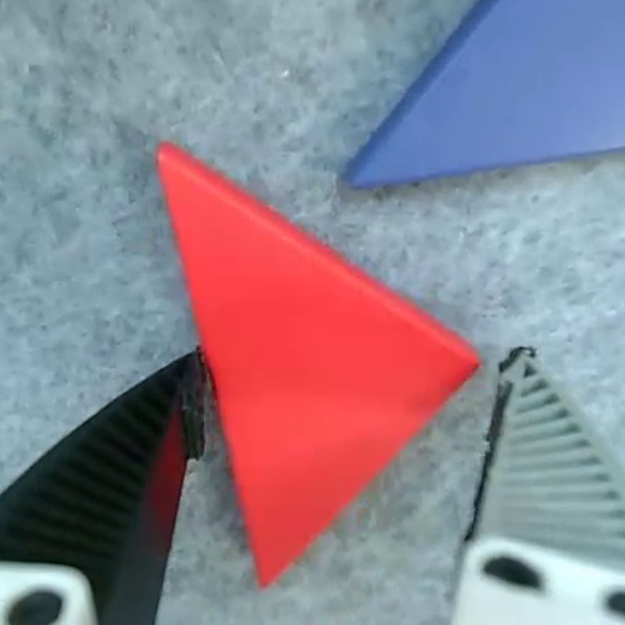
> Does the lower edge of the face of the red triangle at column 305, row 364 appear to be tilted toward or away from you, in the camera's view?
Away from me.
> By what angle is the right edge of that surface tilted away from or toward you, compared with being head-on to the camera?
2° away from me.
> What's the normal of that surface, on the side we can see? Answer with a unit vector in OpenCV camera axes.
x=0.04, y=0.44, z=-0.90
